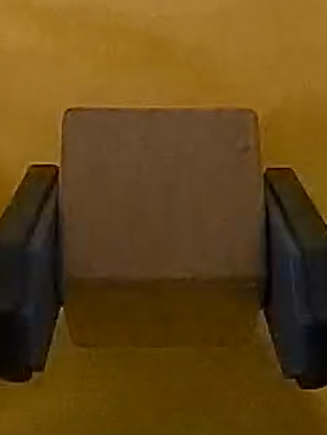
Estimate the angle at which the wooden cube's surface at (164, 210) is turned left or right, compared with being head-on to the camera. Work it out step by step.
Normal (right, down, forward): (-0.01, -0.40, -0.92)
Result: 1° left.
